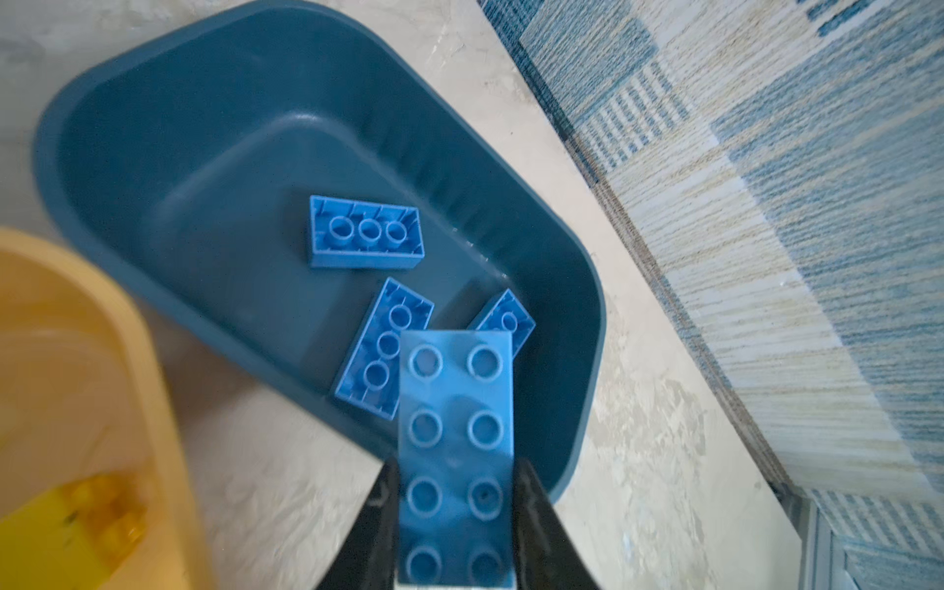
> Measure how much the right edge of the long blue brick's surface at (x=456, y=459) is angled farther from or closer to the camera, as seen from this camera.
0°
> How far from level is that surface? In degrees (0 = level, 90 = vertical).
32°
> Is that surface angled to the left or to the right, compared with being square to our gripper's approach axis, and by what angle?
to the left by 1°
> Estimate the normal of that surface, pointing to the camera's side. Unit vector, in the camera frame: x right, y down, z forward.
x=0.05, y=-0.13, z=-0.99
